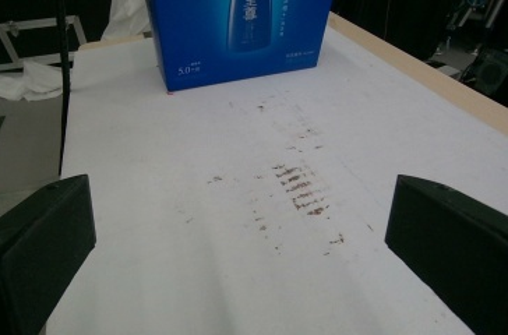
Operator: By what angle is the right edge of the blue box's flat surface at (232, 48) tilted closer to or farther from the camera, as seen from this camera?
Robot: Farther from the camera by 19 deg
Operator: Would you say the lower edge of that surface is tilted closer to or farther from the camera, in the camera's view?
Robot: Farther from the camera
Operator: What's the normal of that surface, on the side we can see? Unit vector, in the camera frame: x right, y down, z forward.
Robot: x=0.34, y=0.66, z=-0.67
